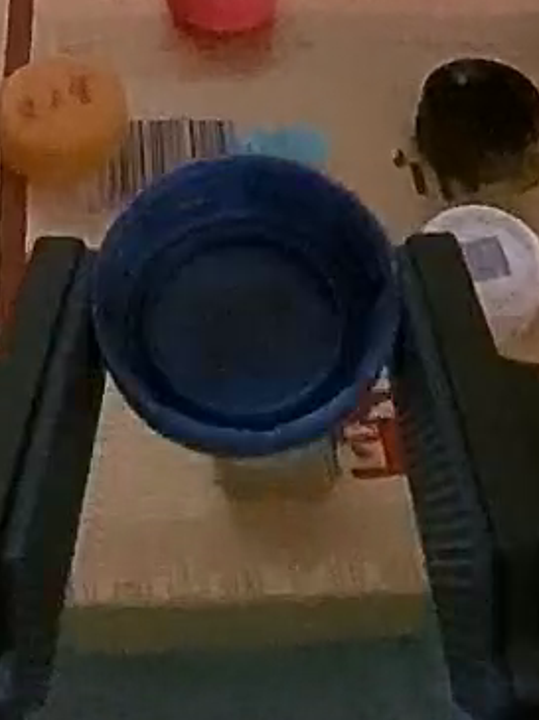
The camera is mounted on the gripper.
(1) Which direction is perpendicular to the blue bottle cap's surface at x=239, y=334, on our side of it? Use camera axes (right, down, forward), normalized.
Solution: [0.11, -0.18, -0.98]
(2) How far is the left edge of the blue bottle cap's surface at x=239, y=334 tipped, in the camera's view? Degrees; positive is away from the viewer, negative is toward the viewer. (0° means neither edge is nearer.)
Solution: -5
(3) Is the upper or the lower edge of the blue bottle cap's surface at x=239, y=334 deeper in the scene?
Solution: upper
